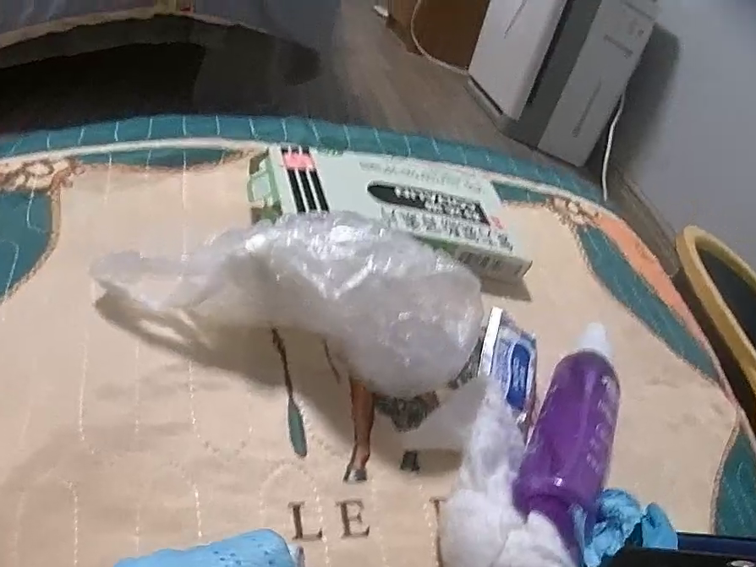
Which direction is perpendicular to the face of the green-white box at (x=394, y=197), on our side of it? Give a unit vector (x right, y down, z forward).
(0.30, -0.69, -0.66)
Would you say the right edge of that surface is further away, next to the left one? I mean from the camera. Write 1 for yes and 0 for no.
1
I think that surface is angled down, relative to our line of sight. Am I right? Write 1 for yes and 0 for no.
0
